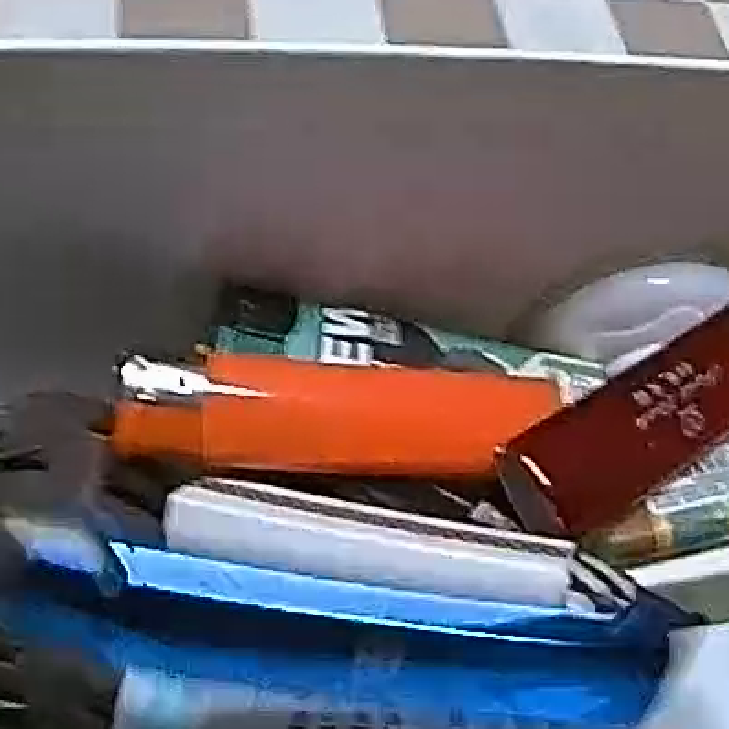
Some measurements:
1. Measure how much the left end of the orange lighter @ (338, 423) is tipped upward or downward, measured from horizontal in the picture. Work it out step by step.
Ends: left (109, 416); right (567, 424)
Result: upward by 1 degree
